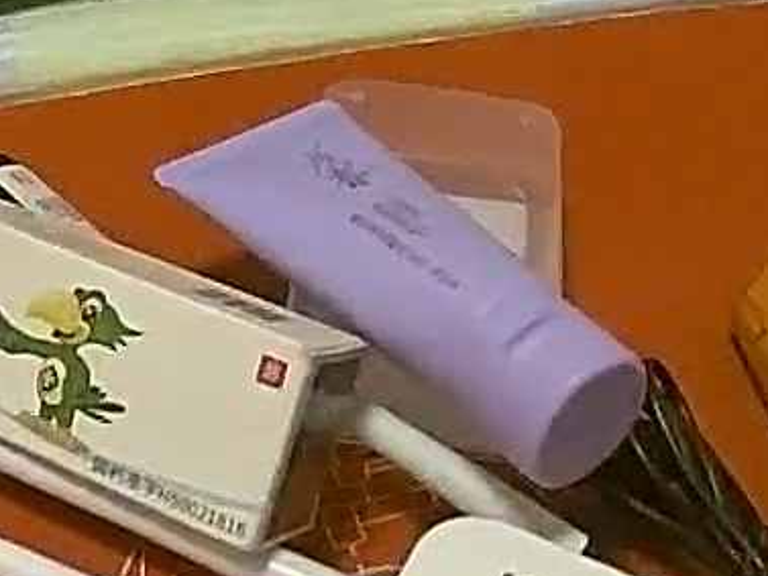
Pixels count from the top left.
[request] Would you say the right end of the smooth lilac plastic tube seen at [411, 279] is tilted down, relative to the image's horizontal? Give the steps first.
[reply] Ends: right [615, 450]; left [203, 111]
Result: yes
